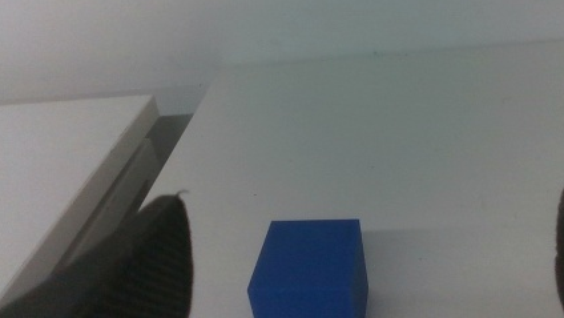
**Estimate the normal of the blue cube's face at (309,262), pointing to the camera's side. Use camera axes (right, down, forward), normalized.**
(-0.18, -0.80, -0.58)

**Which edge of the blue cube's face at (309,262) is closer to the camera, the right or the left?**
right

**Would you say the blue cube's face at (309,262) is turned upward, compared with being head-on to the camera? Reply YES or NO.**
YES

